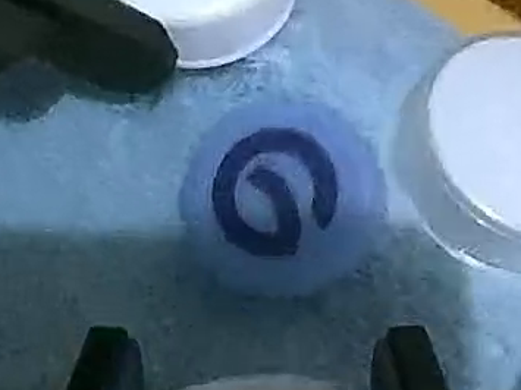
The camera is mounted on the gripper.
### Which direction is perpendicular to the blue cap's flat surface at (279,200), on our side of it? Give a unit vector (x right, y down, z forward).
[0.00, -0.40, -0.92]

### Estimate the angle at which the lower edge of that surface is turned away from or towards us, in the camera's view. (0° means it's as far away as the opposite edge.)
towards by 23 degrees

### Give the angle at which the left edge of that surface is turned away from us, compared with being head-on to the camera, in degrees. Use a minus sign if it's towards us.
-1

